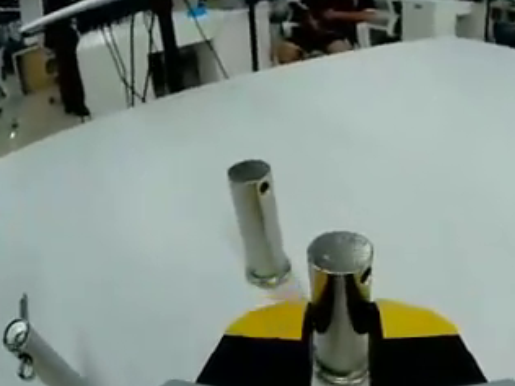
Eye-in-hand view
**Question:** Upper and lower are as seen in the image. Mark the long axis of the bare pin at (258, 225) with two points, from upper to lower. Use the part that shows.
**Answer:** (246, 160) and (271, 289)

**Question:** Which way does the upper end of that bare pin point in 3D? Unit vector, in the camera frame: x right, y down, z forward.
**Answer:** [-0.14, -0.83, -0.54]

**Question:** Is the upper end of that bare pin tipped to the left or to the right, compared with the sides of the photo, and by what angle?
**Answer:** 11° left.

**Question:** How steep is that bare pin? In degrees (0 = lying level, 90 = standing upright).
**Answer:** 89°.

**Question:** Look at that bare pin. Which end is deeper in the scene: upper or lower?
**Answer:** Lower.

